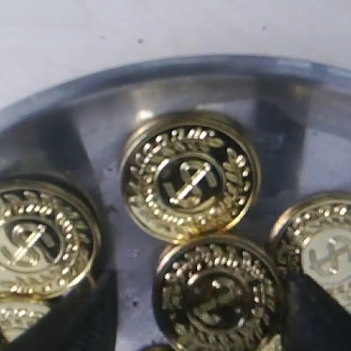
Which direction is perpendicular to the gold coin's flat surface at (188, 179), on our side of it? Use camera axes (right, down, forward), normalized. (0.02, 0.34, -0.94)
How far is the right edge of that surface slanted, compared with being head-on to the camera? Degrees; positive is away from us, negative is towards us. 3
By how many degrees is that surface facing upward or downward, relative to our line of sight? 20° down
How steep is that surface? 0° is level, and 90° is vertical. 8°
